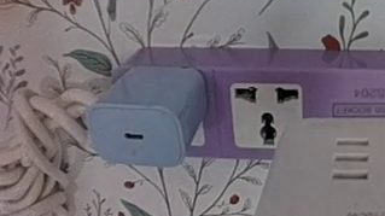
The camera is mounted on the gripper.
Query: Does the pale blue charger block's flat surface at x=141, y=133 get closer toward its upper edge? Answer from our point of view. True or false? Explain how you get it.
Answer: Normal (right, down, forward): [-0.26, 0.42, -0.87]
Result: true
